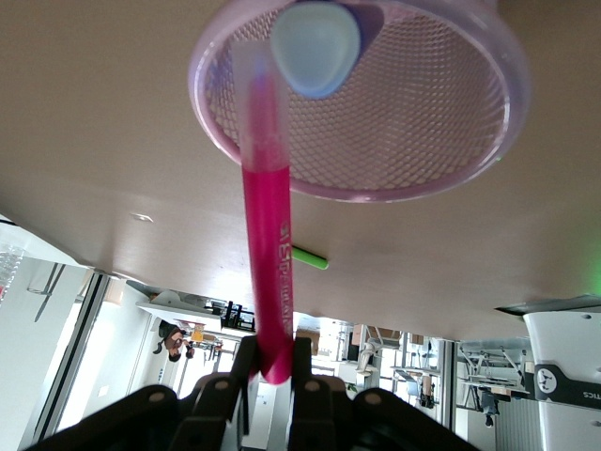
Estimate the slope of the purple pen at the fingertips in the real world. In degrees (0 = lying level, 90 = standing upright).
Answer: 39 deg
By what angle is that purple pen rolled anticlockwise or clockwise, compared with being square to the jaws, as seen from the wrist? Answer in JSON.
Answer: {"direction": "none", "degrees": 0}
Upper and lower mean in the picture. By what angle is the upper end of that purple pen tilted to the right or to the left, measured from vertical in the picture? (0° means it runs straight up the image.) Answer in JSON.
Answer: {"direction": "left", "degrees": 4}
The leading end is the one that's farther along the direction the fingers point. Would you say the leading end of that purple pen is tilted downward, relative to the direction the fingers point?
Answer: yes
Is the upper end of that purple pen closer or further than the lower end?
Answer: closer
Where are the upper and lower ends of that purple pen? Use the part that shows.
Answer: 256,41 and 278,383
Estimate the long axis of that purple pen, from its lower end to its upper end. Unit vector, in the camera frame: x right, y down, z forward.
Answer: (-0.01, -0.87, -0.49)
